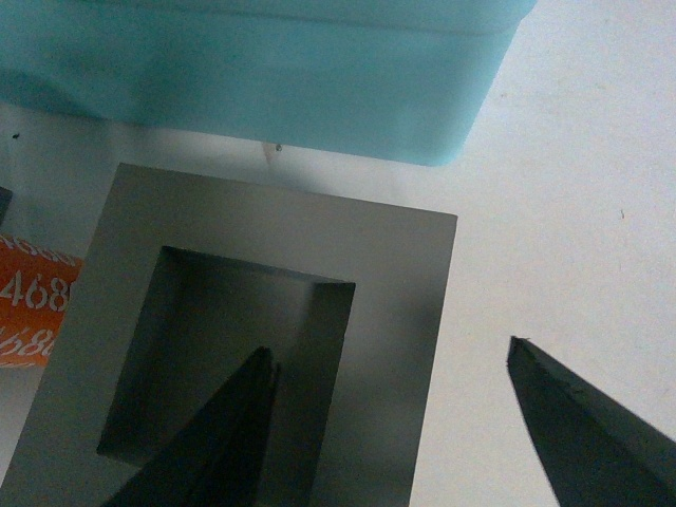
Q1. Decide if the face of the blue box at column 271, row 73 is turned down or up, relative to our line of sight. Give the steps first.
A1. Normal (right, down, forward): [-0.21, 0.97, -0.11]
Result: down

